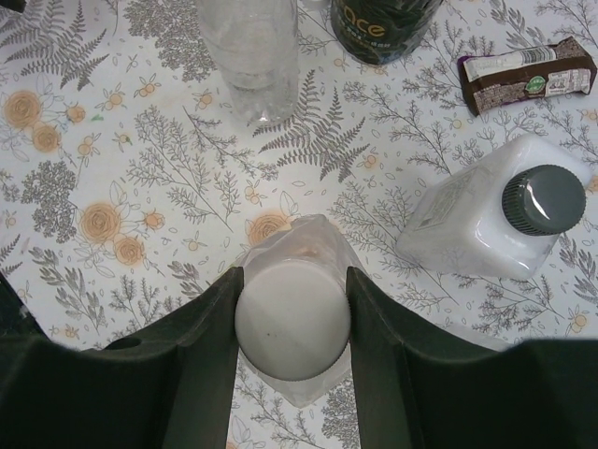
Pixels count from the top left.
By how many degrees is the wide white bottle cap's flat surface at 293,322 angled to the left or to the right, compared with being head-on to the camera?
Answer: 1° right
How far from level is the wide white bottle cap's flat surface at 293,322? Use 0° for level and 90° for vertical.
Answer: 3°
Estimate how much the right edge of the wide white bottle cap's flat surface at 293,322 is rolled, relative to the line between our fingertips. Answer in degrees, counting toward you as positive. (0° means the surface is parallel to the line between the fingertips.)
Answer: -3
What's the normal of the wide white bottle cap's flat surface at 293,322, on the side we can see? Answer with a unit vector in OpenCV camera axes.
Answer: [0.04, -0.10, -0.99]
